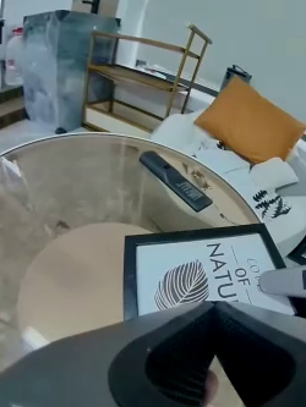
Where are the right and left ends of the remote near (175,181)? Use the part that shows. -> (207,209) and (142,152)
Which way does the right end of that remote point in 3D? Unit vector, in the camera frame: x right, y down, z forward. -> x=0.64, y=0.63, z=-0.44
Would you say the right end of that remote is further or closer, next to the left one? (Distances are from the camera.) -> closer
